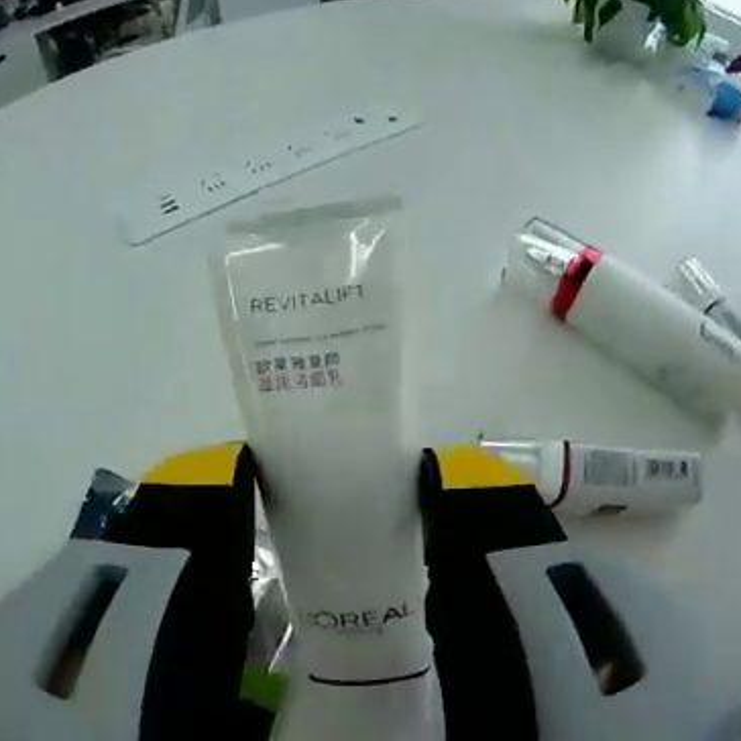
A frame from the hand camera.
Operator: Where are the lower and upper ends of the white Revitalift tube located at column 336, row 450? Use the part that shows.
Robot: column 375, row 682 and column 302, row 209
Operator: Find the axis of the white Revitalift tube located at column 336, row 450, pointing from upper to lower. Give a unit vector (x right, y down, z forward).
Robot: [0.12, 0.95, 0.28]
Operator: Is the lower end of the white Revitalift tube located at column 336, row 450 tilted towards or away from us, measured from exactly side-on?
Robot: Away.
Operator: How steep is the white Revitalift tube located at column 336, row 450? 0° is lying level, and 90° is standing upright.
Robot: 46°.
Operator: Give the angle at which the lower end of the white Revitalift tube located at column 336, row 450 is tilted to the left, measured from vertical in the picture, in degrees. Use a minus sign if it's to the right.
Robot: -9
